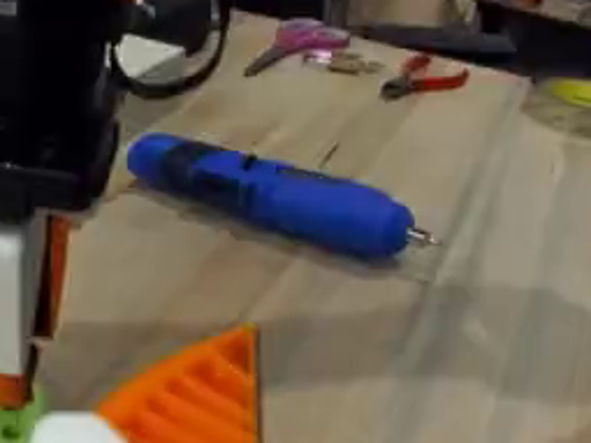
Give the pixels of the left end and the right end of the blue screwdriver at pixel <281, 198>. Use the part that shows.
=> <129, 149> and <432, 247>
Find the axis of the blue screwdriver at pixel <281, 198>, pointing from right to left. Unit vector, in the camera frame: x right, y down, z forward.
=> x=-0.89, y=-0.29, z=0.34
